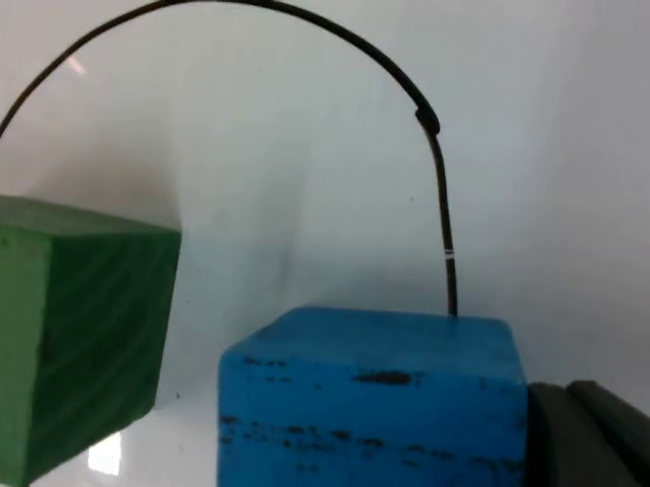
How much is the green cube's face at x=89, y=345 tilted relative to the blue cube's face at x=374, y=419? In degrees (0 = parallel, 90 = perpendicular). 88°.
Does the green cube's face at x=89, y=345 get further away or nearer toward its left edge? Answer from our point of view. Nearer.
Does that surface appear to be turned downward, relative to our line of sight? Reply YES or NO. YES
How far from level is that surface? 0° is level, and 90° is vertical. 89°.
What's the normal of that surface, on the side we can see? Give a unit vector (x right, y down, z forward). (0.95, 0.17, -0.26)
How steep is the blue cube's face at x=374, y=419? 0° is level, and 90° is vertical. 2°.
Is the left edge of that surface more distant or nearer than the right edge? More distant.
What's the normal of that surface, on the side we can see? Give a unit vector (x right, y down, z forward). (-0.22, 0.01, -0.98)
